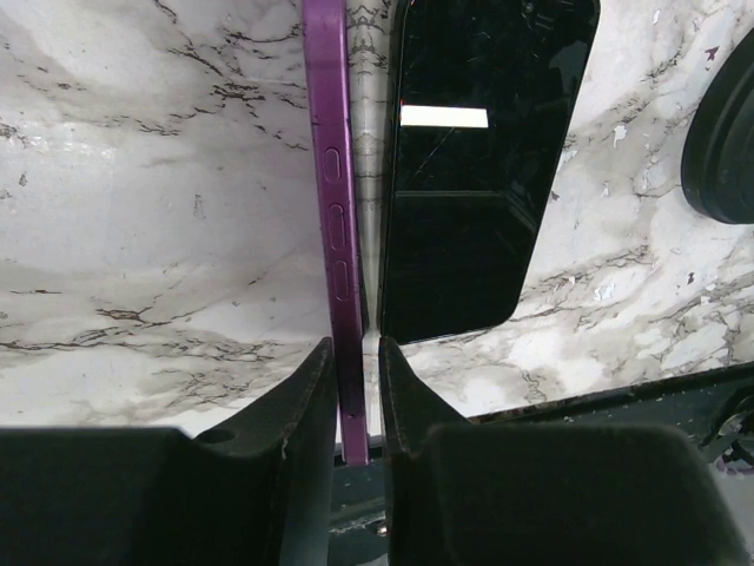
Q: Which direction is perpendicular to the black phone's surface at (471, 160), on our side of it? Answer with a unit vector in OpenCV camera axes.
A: [0.30, 0.57, -0.76]
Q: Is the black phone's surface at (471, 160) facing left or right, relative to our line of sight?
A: Right.
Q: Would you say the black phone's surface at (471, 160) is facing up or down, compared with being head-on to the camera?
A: Down.
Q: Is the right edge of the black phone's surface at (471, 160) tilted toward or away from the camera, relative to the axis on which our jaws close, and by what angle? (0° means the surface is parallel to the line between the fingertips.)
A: Away by 18 deg.
